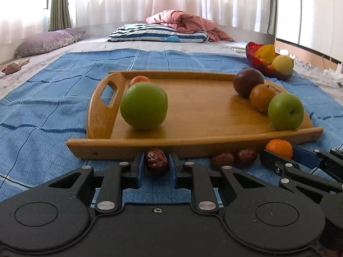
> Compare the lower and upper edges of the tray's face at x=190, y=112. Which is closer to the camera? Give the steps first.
Normal (right, down, forward): [0.07, -0.80, -0.59]
Result: The lower edge.
